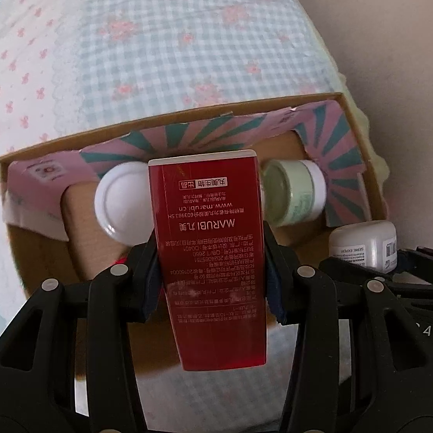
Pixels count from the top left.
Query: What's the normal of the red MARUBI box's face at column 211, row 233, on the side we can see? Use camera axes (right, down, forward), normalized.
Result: x=0.04, y=0.15, z=-0.99
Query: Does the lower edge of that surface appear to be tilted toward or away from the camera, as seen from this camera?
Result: Away.
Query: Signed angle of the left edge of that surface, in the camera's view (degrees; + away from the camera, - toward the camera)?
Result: -1
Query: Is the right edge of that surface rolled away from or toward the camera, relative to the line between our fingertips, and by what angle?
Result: 1 degree away.
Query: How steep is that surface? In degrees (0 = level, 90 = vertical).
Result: 16 degrees.
